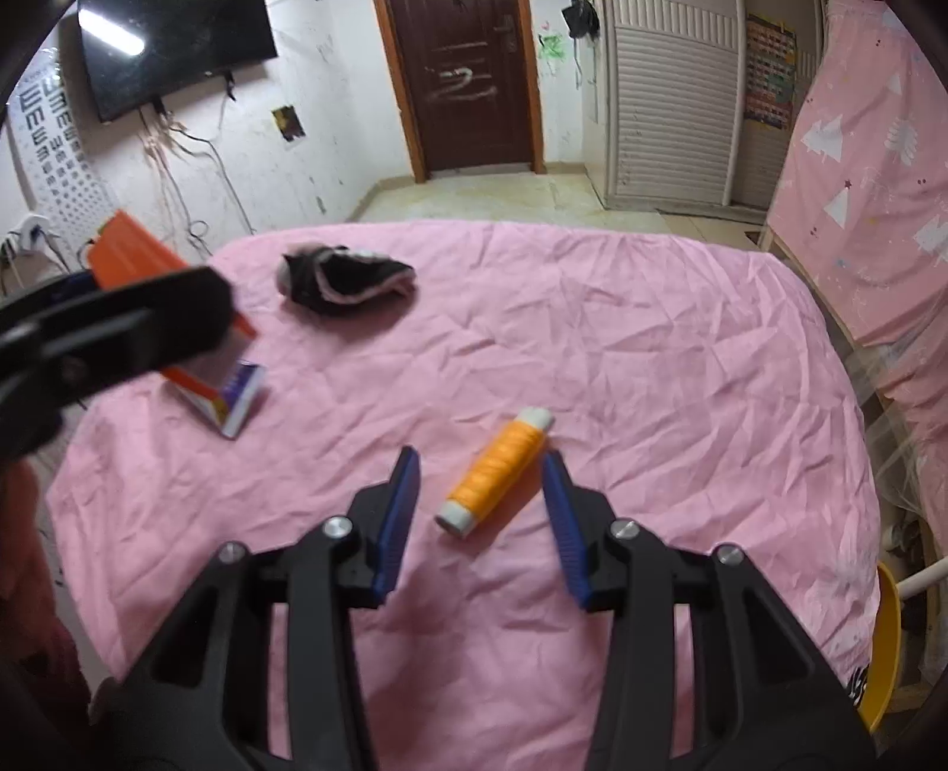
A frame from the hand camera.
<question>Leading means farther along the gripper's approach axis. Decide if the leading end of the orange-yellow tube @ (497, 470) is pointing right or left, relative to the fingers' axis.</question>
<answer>Right.</answer>
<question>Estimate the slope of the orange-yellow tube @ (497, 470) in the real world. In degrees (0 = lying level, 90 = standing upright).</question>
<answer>5 degrees.</answer>
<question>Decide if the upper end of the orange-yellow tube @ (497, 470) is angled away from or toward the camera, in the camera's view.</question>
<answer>Away.</answer>
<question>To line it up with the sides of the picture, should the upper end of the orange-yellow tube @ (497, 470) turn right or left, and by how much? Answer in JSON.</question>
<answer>{"turn": "left", "degrees": 38}</answer>
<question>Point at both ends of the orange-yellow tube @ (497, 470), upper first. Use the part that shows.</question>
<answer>(544, 408) and (447, 531)</answer>
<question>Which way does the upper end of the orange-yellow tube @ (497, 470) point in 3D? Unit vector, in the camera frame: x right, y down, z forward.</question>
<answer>[0.60, -0.63, 0.49]</answer>
